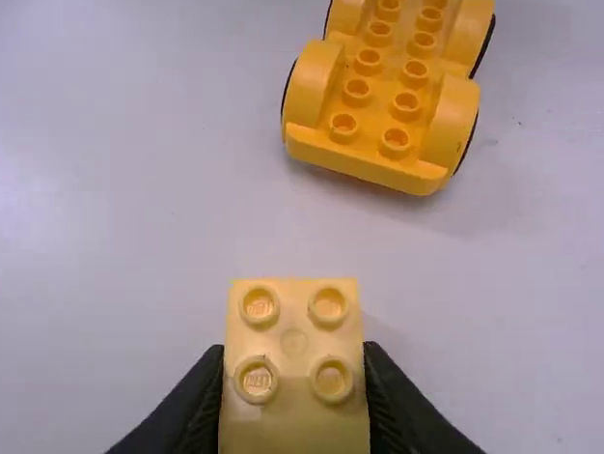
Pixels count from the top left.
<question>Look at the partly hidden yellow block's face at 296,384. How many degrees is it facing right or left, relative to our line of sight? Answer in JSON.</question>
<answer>{"direction": "right", "degrees": 2}</answer>
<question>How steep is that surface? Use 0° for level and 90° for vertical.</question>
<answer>5 degrees</answer>
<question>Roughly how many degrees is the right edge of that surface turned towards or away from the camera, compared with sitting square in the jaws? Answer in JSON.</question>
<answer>{"direction": "away", "degrees": 3}</answer>
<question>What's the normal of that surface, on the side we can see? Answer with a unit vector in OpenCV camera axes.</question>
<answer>x=0.05, y=-0.40, z=-0.91</answer>
